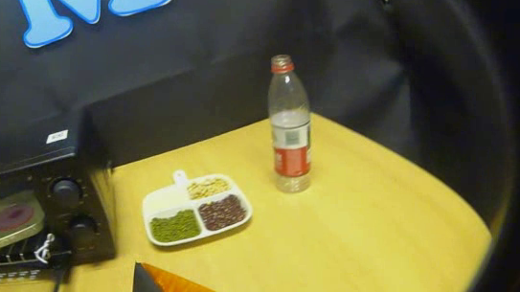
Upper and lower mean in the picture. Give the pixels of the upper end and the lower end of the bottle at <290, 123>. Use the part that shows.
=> <279, 54> and <291, 192>
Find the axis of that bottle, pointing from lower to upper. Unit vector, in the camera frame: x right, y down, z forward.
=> (-0.08, -0.93, -0.36)
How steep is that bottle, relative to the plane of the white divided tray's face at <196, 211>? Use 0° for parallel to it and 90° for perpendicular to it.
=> 82 degrees
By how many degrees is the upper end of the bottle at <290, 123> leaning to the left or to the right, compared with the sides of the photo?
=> 5 degrees to the left
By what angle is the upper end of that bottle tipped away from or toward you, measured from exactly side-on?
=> 18 degrees toward me
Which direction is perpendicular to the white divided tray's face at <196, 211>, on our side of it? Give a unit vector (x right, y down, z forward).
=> (-0.09, -0.87, -0.48)
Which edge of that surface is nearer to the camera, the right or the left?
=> The right edge
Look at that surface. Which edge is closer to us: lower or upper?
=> The lower edge
